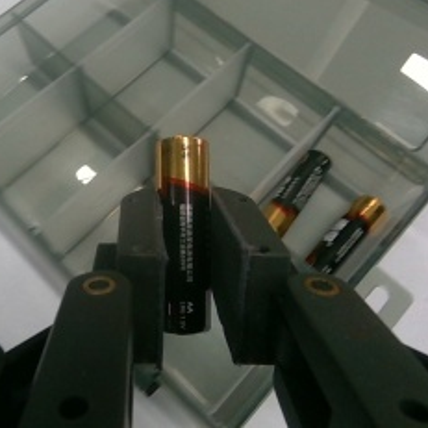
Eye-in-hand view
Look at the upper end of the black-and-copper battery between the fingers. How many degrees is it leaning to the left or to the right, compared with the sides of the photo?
To the left by 2 degrees.

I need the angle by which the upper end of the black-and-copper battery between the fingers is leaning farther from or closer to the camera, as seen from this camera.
Farther from the camera by 7 degrees.

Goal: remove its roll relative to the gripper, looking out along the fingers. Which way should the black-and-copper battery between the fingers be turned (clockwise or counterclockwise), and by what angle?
Turn it clockwise by 2 degrees.

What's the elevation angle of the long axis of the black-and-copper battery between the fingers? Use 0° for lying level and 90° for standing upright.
9 degrees.

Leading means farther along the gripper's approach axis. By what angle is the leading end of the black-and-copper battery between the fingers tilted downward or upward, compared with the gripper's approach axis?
Upward by 62 degrees.

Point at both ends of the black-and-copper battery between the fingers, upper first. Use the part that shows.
(183, 135) and (191, 332)

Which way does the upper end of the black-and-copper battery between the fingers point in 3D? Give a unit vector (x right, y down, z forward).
x=-0.05, y=-0.99, z=0.15

